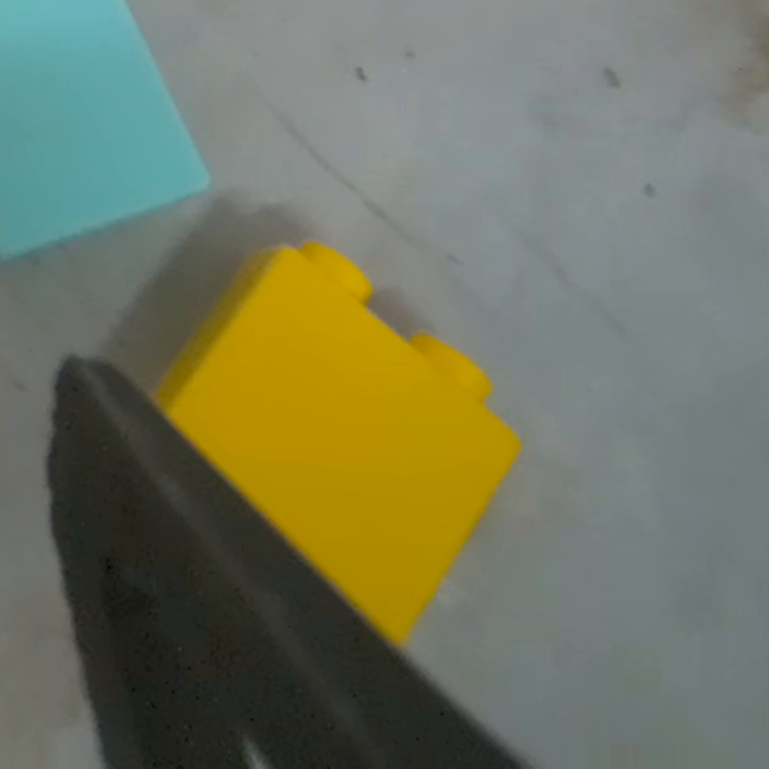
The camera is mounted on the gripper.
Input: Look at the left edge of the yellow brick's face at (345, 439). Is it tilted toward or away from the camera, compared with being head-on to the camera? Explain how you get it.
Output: Normal (right, down, forward): x=0.39, y=-0.03, z=-0.92
Result: toward
